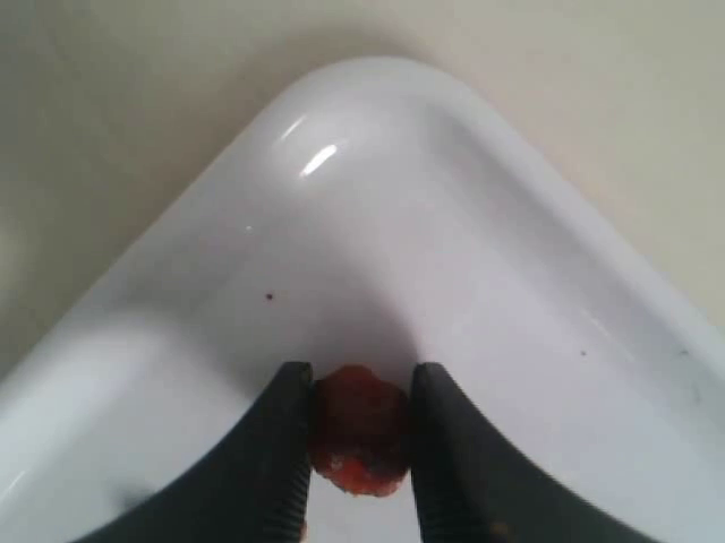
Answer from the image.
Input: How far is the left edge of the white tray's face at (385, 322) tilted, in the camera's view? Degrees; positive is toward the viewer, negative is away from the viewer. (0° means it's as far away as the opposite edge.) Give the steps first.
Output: Normal (right, down, forward): (-0.08, 0.13, -0.99)
Result: -2
